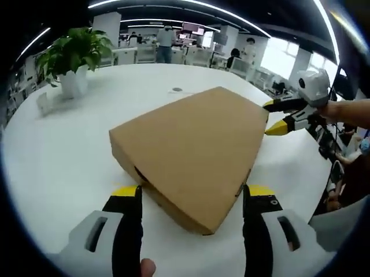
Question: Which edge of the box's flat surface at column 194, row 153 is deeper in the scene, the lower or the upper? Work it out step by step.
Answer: Normal (right, down, forward): [0.14, -0.69, -0.71]
Result: the upper edge

